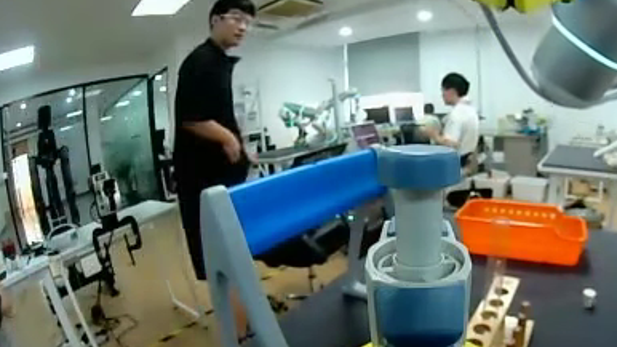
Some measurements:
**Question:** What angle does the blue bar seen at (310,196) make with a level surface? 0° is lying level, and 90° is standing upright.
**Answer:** 0°

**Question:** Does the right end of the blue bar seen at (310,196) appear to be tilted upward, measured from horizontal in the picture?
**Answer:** Yep

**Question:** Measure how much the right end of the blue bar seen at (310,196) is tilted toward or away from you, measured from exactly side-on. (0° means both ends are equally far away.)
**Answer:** Away from me by 48°

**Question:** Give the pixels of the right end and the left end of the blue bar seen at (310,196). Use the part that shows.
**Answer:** (381,169) and (240,225)

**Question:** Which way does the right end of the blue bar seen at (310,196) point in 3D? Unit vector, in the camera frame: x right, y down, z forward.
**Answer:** [0.67, -0.20, 0.72]

